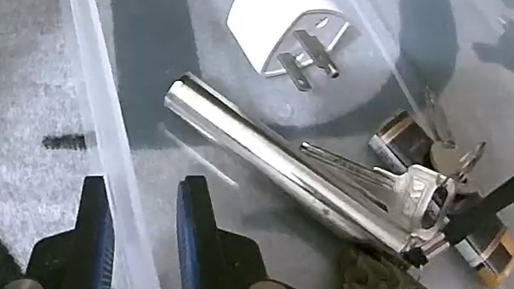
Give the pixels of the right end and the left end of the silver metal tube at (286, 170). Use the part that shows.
(399, 254) and (171, 85)
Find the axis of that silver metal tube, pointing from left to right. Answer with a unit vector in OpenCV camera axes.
x=0.80, y=0.59, z=-0.09
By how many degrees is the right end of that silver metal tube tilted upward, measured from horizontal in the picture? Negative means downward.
-37
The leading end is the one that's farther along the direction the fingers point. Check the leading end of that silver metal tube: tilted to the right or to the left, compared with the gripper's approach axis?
To the left
